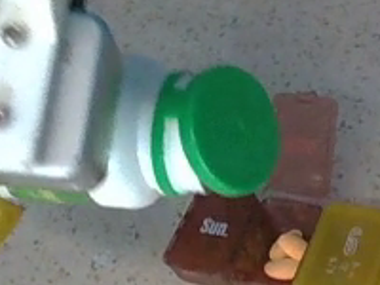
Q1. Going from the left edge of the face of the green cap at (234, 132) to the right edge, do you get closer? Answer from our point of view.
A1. no

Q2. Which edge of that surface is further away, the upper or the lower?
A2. upper

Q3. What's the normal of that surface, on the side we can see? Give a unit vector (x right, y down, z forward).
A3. x=0.71, y=-0.14, z=-0.69

